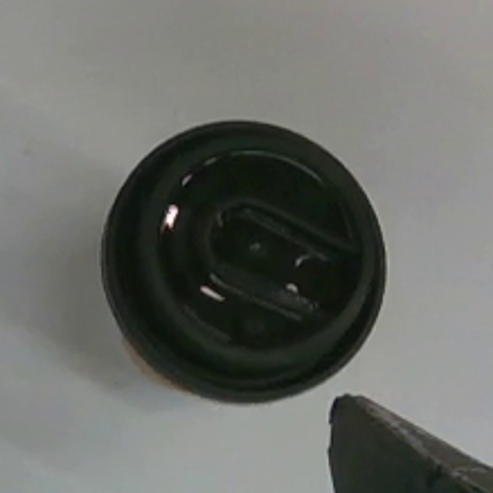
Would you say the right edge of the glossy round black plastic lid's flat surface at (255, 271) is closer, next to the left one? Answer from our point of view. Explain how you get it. Normal (right, down, forward): x=0.27, y=-0.26, z=-0.93
Result: Nope.
